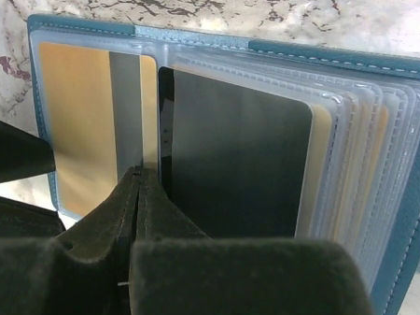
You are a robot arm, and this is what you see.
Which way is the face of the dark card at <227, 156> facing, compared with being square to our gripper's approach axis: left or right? left
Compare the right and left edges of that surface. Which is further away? the left edge
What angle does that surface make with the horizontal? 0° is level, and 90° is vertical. 4°
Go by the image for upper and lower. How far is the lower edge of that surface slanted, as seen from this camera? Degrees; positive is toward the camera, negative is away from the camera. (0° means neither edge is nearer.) -22
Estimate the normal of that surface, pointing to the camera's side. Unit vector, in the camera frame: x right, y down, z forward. (-0.43, 0.35, -0.84)
